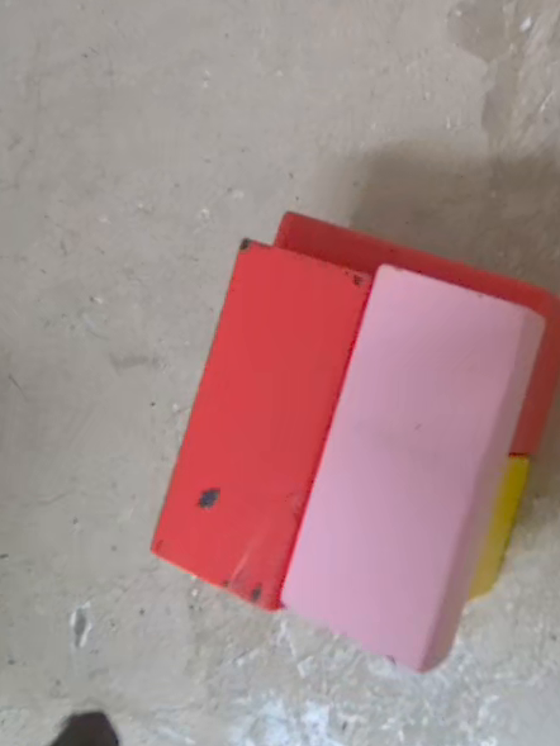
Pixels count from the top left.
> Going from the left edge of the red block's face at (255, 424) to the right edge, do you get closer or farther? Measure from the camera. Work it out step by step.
Normal (right, down, forward): x=-0.50, y=-0.09, z=-0.86
Result: closer
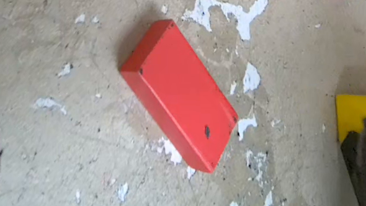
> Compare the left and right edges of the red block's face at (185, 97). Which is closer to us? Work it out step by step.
Normal (right, down, forward): x=0.65, y=0.08, z=-0.76
Result: left
